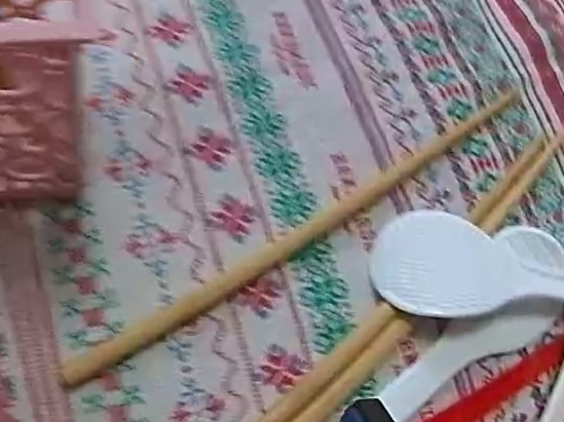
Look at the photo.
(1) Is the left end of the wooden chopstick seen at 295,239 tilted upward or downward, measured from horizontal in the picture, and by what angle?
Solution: down by 32 degrees
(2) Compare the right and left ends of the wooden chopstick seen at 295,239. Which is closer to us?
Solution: left
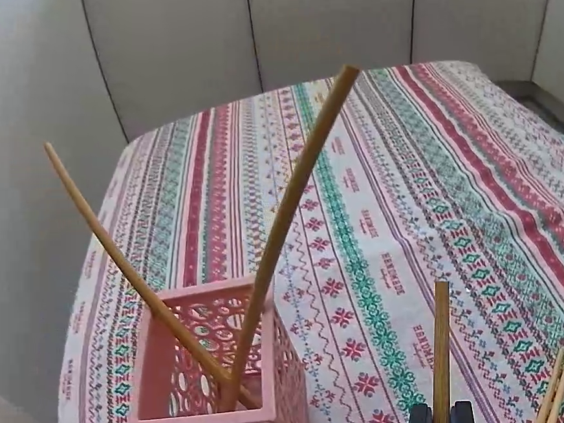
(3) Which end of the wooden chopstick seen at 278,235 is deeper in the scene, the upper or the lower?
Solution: lower
